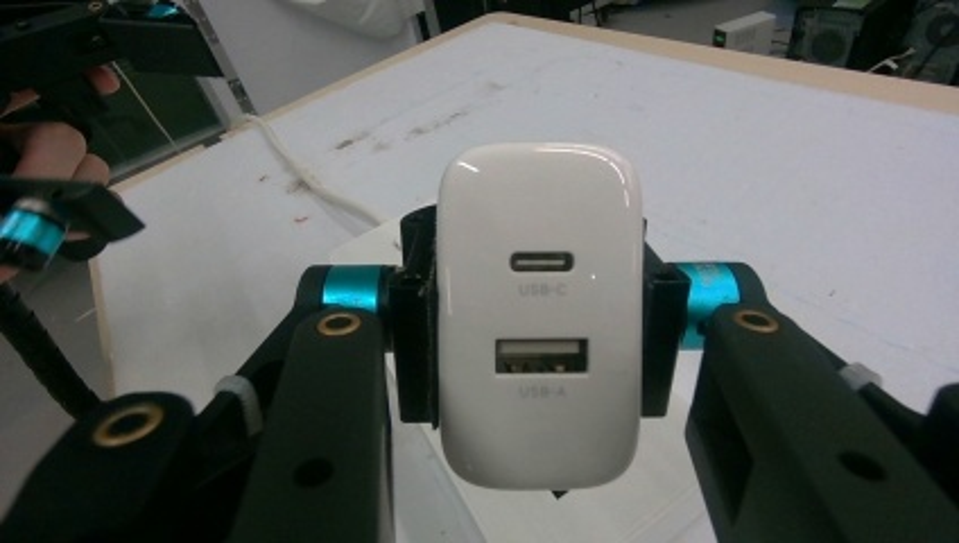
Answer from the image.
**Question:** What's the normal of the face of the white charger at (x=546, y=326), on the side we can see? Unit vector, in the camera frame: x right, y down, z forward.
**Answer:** [0.00, 0.08, -1.00]

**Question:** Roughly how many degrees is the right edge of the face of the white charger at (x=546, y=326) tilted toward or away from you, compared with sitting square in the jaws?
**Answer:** 0 degrees

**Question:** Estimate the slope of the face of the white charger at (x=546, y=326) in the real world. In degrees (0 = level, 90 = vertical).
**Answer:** 53 degrees

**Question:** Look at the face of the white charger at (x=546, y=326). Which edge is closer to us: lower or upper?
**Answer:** The upper edge

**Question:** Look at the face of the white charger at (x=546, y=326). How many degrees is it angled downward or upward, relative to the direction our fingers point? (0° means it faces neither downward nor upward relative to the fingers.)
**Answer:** 13 degrees upward

